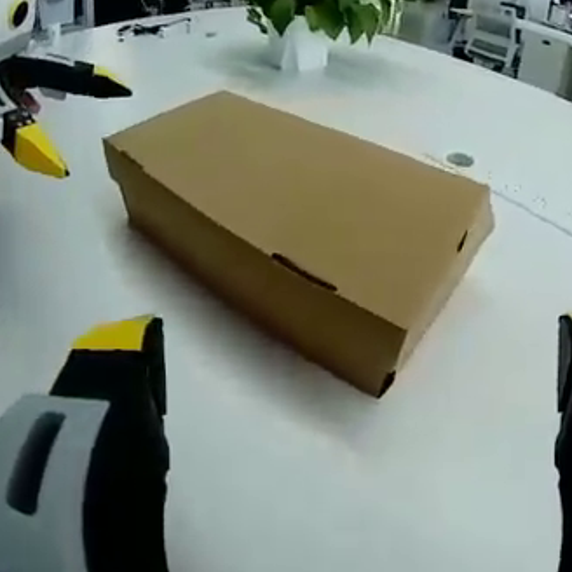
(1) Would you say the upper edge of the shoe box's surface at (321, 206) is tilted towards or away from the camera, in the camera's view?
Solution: Away.
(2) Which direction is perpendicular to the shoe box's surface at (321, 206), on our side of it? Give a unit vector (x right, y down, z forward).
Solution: x=-0.03, y=-0.64, z=-0.76
